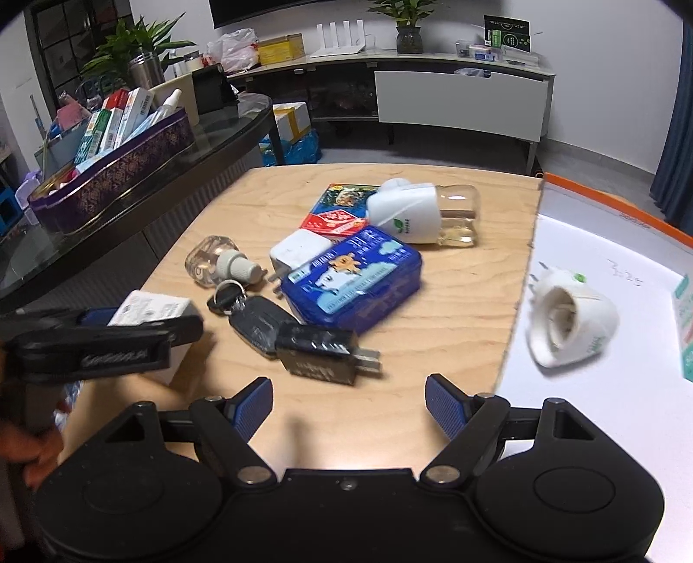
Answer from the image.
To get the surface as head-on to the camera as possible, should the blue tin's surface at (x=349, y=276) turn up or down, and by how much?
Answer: turn it down by 46°
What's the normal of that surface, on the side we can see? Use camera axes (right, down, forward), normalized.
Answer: [-0.13, -0.70, -0.70]
